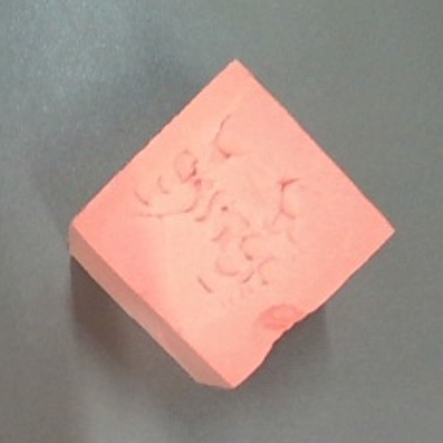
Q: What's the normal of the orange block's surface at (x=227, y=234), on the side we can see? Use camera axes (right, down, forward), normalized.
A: [0.19, -0.17, -0.97]
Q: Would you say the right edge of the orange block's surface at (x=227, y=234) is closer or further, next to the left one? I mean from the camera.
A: Further.
